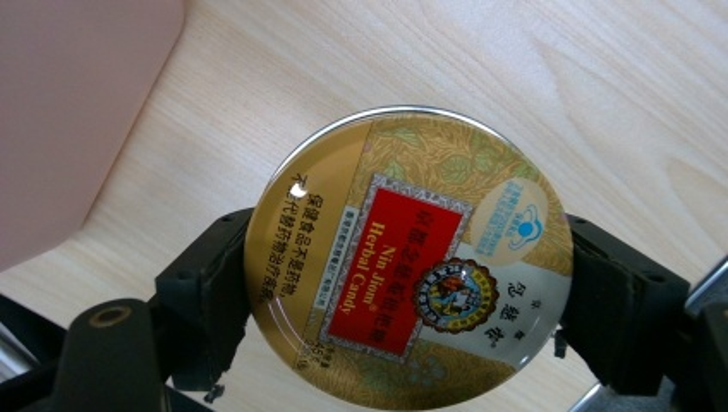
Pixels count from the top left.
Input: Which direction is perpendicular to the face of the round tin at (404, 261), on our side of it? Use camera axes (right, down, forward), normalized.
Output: (-0.02, 0.25, -0.97)
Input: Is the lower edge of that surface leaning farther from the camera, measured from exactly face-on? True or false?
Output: true
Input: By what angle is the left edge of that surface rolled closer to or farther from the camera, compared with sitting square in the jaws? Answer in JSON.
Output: {"direction": "farther", "degrees": 2}
